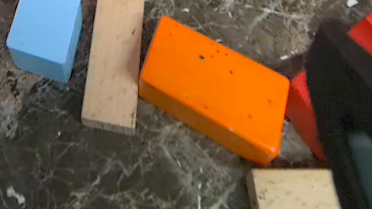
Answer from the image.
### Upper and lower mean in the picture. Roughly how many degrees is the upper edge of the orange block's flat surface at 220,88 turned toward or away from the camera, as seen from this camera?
14° away

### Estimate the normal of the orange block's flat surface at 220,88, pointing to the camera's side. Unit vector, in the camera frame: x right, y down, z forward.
(0.10, -0.20, -0.97)

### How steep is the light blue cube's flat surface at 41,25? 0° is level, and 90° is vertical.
1°

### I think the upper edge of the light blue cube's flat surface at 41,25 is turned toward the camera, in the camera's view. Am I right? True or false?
false

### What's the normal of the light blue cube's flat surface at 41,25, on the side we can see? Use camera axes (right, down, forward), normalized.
(0.12, -0.21, -0.97)

